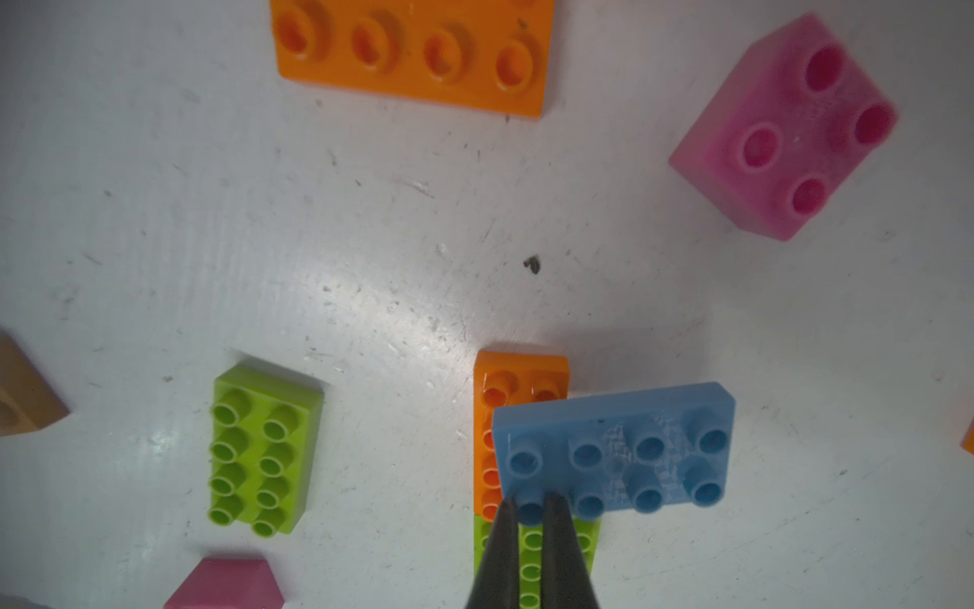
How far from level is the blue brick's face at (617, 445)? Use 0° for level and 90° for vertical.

8 deg.

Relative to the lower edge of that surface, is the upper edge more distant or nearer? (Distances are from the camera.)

Nearer.

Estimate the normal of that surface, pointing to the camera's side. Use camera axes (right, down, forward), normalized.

x=0.04, y=0.25, z=-0.97

